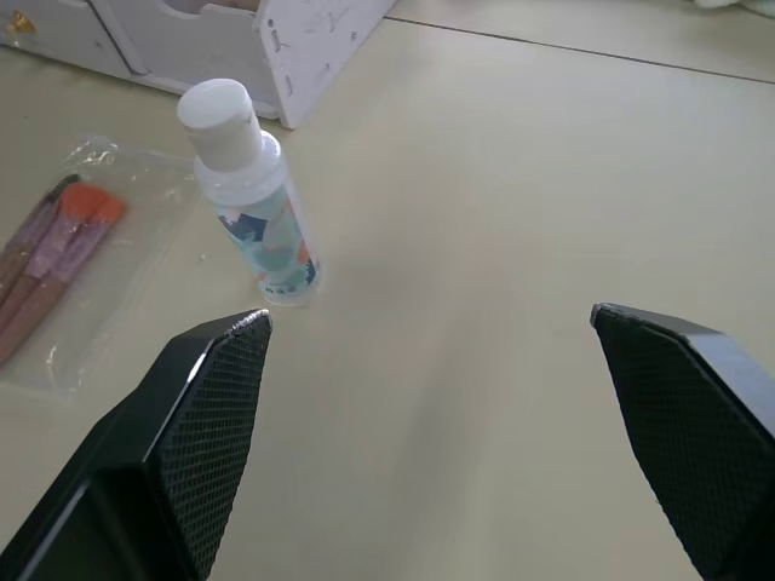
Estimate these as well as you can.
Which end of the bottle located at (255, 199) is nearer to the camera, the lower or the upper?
the upper end
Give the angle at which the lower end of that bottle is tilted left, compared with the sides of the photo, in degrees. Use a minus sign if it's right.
-24
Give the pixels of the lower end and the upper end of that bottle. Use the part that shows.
(302, 303) and (203, 82)
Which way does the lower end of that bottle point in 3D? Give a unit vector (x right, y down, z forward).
(0.13, 0.62, 0.78)
